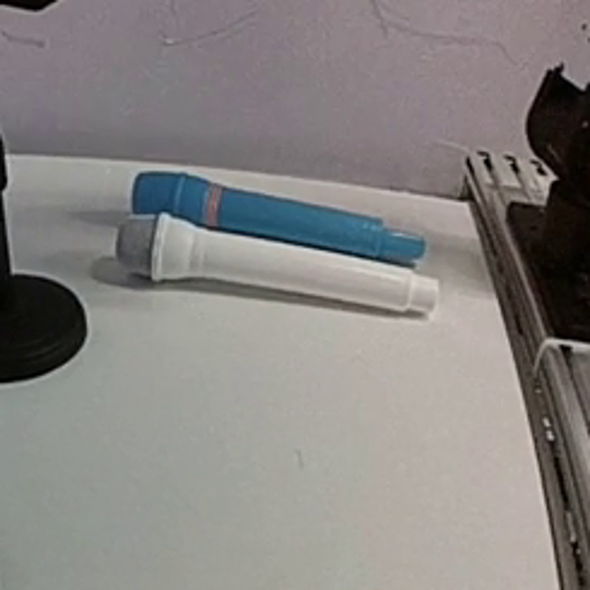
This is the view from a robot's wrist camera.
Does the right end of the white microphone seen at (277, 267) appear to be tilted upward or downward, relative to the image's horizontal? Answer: Downward.
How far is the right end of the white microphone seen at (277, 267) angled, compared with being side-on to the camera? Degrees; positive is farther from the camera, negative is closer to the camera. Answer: 4
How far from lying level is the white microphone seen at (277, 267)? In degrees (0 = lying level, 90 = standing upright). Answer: 4°.
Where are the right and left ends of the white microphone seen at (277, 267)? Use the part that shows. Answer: (438, 296) and (116, 243)
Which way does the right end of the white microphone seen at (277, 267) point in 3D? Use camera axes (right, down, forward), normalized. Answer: x=0.98, y=0.16, z=0.10
